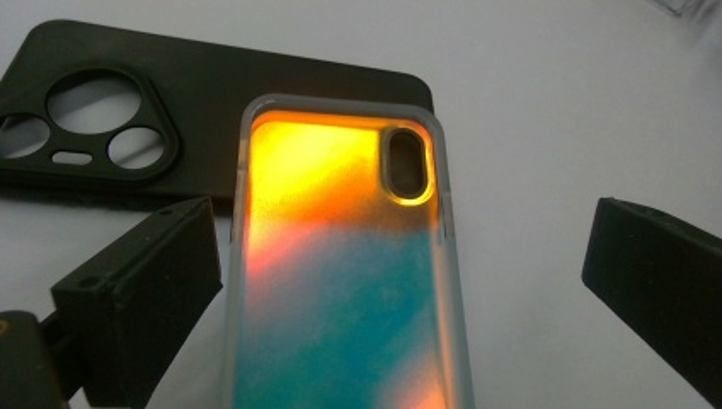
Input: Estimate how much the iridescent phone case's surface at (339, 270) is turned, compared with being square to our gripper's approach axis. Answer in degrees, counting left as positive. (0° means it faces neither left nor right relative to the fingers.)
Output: -16
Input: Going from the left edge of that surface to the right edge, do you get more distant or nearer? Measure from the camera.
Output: More distant
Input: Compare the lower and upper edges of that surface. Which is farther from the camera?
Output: Upper
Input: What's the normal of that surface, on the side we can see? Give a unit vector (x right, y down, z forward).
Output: x=0.21, y=-0.35, z=-0.91
